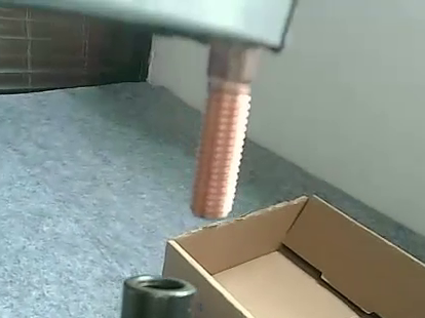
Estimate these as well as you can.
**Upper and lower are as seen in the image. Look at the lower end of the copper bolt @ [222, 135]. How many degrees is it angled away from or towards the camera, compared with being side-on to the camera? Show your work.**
Ends: lower [210, 218]; upper [236, 43]
Axis, upper to lower (right, down, forward): x=-0.14, y=0.99, z=0.00
Result: 3 degrees towards

